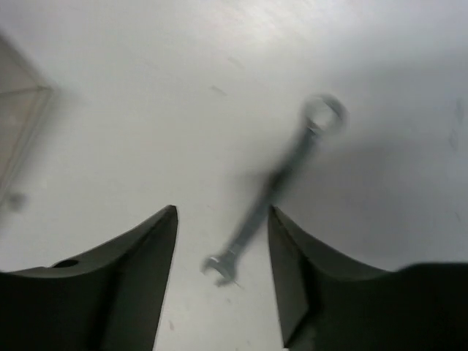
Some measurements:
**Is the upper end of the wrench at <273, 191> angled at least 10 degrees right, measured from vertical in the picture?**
yep

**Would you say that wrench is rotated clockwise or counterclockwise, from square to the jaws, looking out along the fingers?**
clockwise

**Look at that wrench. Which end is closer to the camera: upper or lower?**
the upper end

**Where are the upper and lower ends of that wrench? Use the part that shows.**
<335, 98> and <212, 281>

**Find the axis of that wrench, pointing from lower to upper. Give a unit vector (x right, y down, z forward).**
(0.42, -0.76, -0.50)

